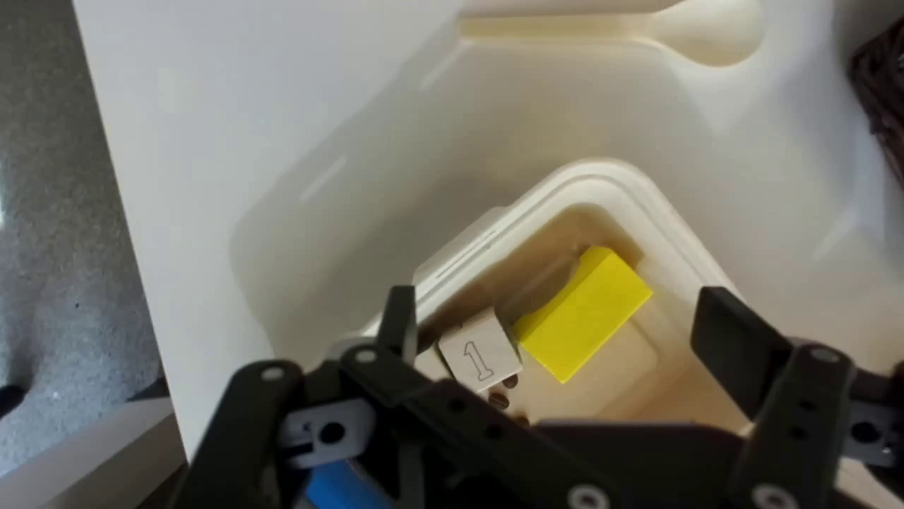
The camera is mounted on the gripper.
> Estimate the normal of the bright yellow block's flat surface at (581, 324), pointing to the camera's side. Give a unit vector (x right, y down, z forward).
[-0.01, 0.10, -1.00]
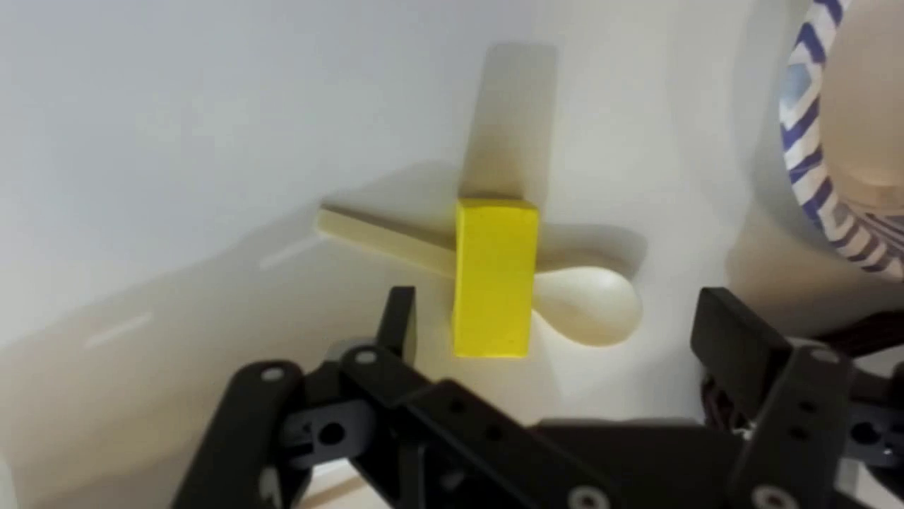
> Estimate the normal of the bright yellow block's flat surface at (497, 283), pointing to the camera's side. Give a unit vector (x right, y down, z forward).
[0.05, 0.23, -0.97]
